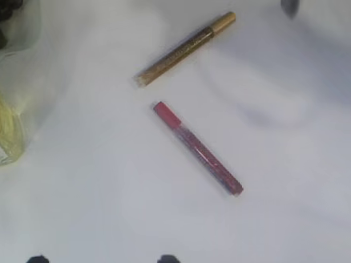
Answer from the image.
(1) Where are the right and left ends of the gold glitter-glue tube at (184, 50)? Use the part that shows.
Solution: (235, 14) and (137, 83)
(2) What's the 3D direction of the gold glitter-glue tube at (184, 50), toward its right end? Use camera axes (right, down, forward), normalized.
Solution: [0.78, -0.56, 0.29]
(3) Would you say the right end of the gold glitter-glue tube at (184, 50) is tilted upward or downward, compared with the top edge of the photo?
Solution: upward
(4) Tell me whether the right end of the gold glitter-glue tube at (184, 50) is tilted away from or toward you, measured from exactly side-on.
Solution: away from me
